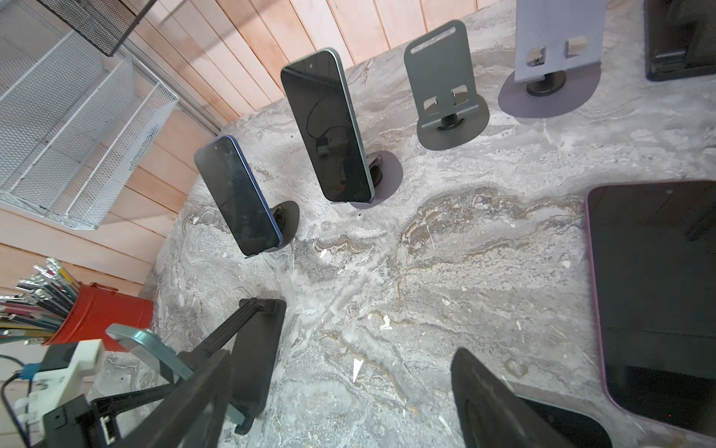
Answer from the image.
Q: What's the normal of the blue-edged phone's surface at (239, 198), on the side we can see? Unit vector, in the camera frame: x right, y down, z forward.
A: [-0.21, 0.35, -0.91]
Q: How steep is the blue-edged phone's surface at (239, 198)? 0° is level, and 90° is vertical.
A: 50°
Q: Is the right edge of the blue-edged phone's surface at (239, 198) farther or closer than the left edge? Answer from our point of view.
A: Closer
